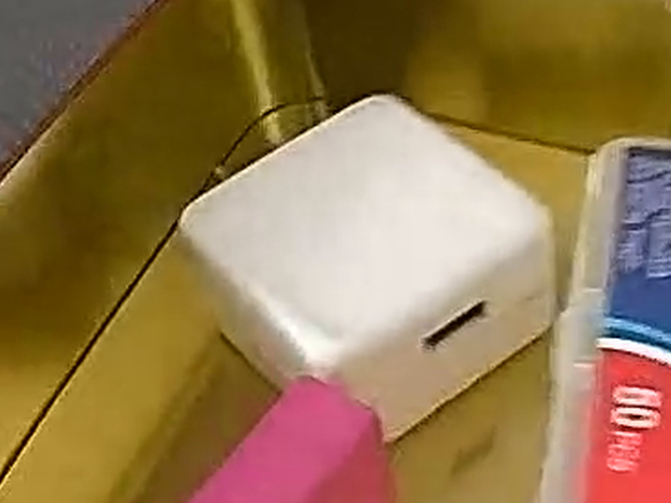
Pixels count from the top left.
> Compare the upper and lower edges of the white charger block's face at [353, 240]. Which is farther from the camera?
the upper edge
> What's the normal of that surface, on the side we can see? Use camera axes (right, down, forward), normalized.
x=-0.17, y=-0.64, z=-0.74
